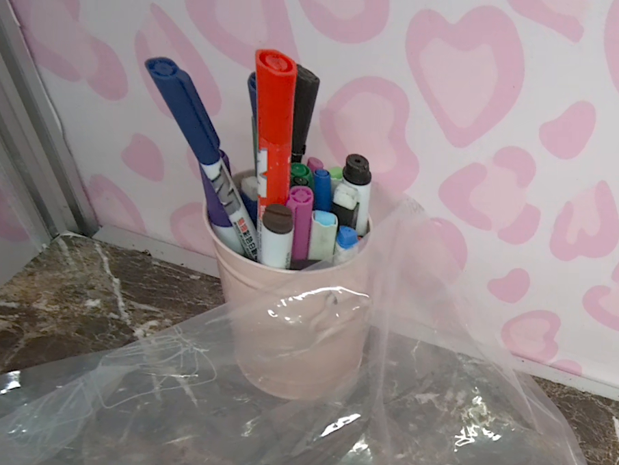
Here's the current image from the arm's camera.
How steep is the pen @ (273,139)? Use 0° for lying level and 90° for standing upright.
84 degrees
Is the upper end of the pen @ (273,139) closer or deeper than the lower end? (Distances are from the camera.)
Closer
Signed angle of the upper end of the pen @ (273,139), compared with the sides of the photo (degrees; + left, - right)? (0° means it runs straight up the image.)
-1
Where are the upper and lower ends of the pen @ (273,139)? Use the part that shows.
(275,50) and (272,219)
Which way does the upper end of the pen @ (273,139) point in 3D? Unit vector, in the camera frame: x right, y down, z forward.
x=0.12, y=-0.75, z=-0.65
